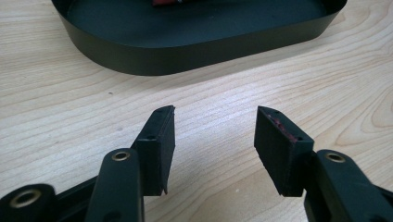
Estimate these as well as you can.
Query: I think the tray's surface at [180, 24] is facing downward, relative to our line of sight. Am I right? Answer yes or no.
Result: no
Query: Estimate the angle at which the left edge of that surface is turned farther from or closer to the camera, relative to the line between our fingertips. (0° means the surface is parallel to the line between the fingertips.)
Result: 8 degrees closer to the camera
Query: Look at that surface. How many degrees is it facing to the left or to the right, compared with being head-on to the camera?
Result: 8 degrees to the right
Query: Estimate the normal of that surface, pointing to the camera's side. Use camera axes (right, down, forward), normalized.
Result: x=0.14, y=-0.51, z=-0.85
